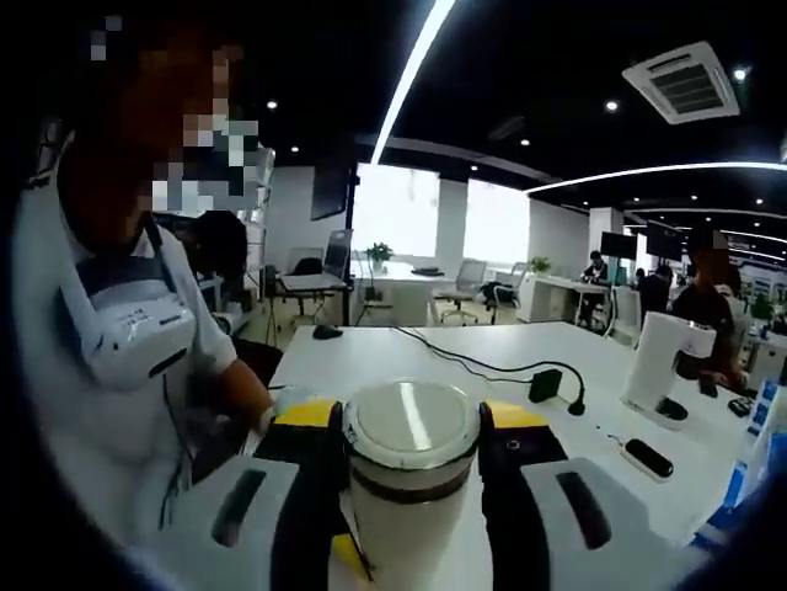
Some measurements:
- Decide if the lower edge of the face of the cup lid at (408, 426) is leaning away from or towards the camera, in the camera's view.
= towards the camera
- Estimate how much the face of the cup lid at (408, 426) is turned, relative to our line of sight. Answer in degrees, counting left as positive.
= -3
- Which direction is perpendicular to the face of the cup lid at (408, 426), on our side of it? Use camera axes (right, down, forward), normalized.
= (0.02, -0.92, -0.39)
